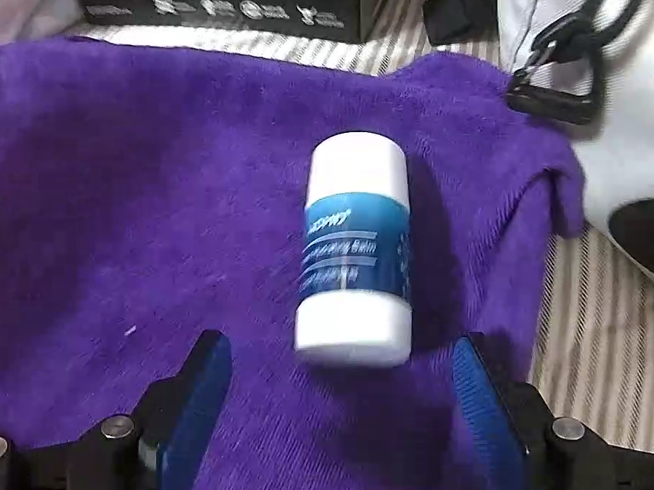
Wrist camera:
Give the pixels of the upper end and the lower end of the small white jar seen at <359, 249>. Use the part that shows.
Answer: <363, 132> and <355, 366>
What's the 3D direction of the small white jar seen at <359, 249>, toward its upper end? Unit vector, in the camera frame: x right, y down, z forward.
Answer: x=0.07, y=-0.90, z=0.44
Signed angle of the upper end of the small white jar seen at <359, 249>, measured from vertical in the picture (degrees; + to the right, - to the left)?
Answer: 2
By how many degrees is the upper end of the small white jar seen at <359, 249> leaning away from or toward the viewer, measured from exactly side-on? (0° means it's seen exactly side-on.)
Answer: 28° away.
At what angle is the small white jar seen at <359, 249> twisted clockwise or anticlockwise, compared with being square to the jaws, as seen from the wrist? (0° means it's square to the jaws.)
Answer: 4° clockwise.
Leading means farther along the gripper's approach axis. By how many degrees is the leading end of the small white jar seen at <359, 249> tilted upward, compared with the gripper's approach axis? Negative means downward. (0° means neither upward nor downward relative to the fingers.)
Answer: 47
